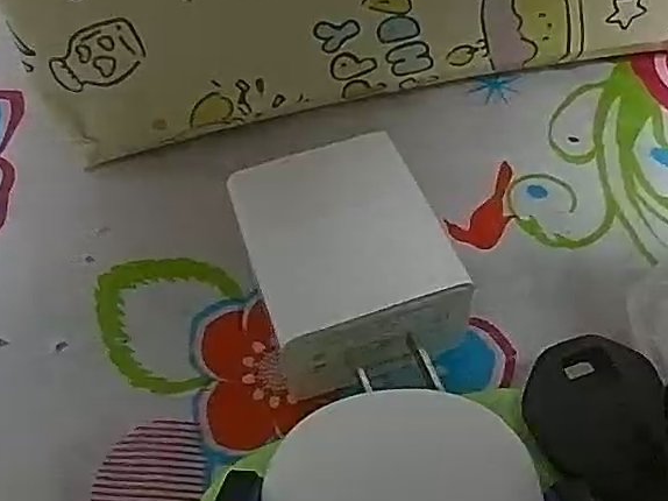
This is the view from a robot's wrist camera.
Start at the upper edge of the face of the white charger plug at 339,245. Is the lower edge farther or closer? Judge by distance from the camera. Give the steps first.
Normal (right, down, forward): [-0.06, -0.60, -0.80]
Result: closer
